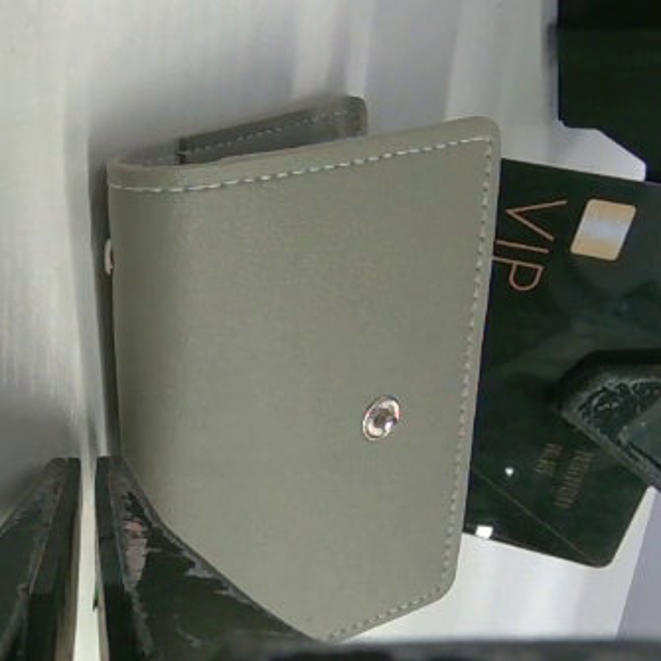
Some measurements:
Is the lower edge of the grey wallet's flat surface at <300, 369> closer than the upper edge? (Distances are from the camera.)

No

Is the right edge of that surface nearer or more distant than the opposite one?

More distant

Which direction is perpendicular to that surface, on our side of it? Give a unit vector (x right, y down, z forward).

x=0.57, y=0.31, z=-0.76

